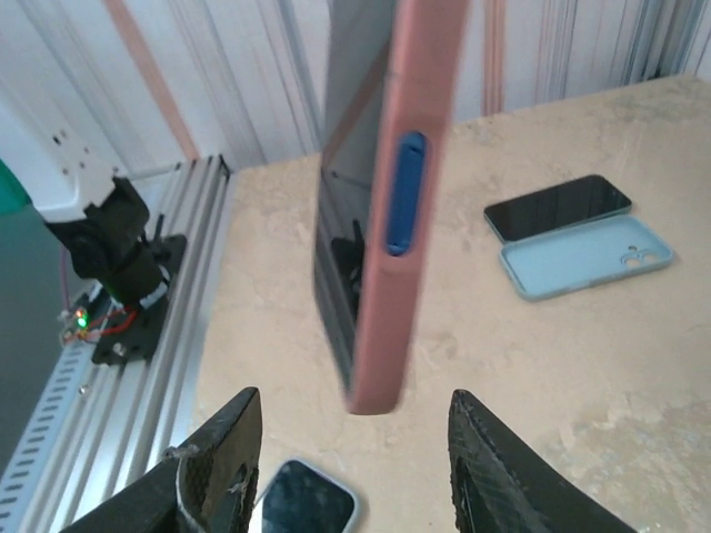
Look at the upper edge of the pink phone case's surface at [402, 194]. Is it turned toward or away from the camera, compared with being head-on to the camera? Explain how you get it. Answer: Normal (right, down, forward): (0.02, 0.36, -0.93)
Result: Toward.
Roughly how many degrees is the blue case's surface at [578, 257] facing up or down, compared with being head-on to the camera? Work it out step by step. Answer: Normal (right, down, forward): (-0.19, -0.67, -0.71)
Result: 44° up.
